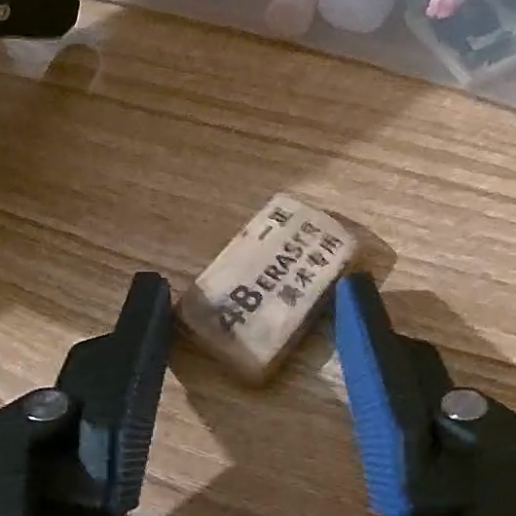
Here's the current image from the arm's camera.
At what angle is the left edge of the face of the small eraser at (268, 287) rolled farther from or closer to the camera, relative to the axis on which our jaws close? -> 0 degrees
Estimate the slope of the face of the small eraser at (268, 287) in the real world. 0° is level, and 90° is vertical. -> 4 degrees
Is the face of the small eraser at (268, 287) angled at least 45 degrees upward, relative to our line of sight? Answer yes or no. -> No
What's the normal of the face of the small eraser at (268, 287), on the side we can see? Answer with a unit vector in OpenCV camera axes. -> (0.02, -0.49, -0.87)
